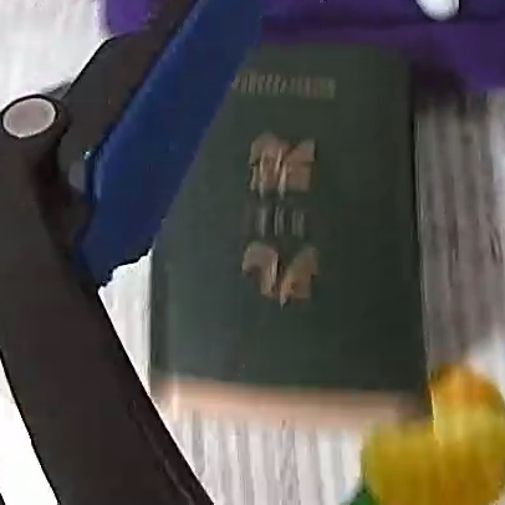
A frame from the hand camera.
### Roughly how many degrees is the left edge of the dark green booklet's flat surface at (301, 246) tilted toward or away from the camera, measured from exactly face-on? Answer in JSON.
{"direction": "away", "degrees": 4}

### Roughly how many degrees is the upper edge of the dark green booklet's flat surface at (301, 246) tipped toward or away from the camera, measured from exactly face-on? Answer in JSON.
{"direction": "away", "degrees": 4}

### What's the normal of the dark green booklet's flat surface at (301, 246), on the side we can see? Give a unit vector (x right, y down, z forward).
(-0.12, -0.05, -0.99)

